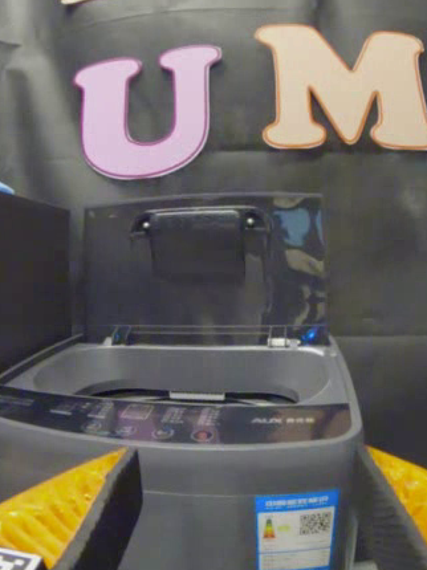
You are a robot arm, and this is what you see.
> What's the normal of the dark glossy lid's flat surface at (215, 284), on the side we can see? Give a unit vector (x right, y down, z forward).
x=-0.19, y=0.12, z=-0.98
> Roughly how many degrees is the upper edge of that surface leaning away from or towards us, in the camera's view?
towards by 7°
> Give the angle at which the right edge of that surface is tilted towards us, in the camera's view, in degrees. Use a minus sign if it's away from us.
11
